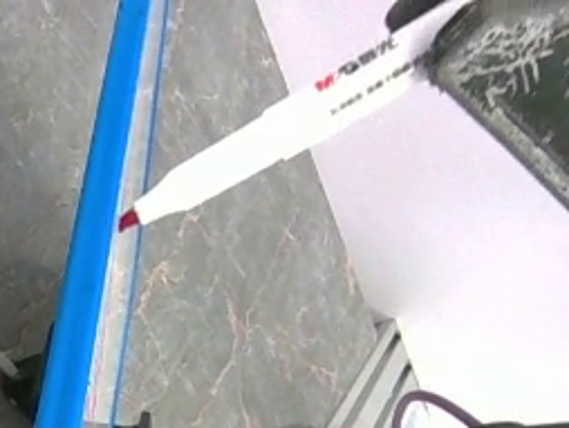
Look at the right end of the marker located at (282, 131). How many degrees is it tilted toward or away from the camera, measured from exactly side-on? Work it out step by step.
Ends: right (476, 18); left (118, 226)
Axis, left to right (right, down, forward): (0.89, -0.45, 0.06)
Result: Away by 5°

